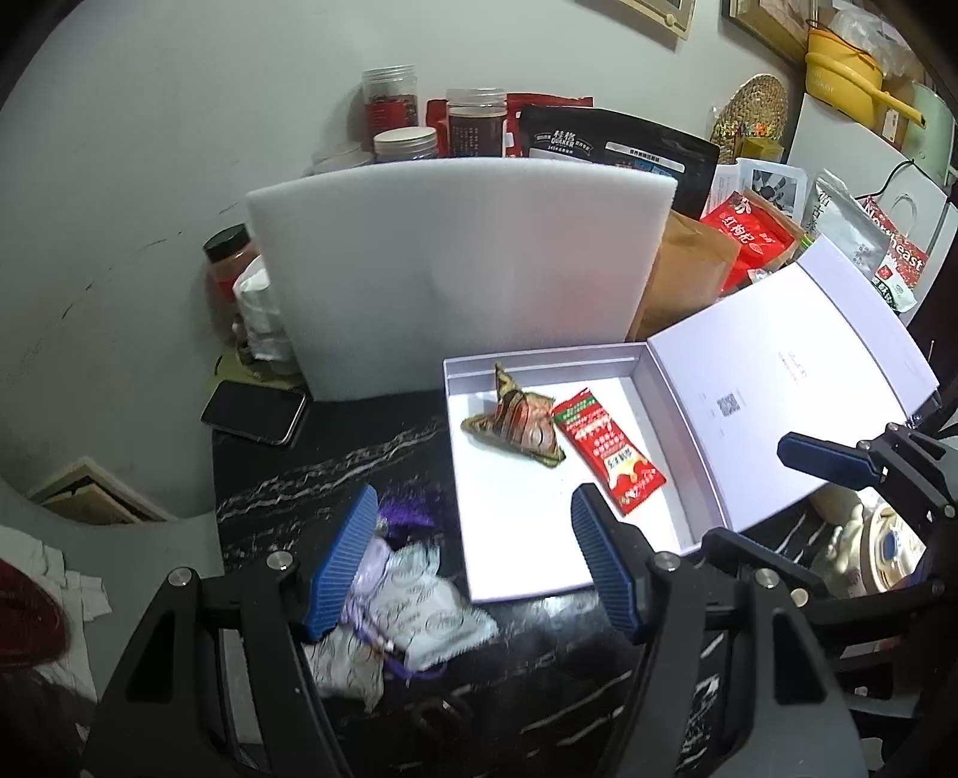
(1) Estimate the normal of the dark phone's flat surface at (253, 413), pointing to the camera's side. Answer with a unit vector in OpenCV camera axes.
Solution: x=0.01, y=-0.60, z=-0.80
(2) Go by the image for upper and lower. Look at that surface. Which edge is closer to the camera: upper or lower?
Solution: Lower.
